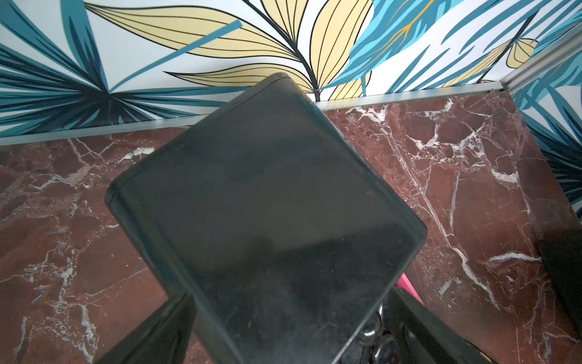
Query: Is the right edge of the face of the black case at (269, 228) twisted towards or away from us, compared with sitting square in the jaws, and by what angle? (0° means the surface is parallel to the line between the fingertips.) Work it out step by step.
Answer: Normal (right, down, forward): [0.13, -0.29, -0.95]
Line between the fingertips: [1.00, 0.00, 0.00]
Result: Away by 7°
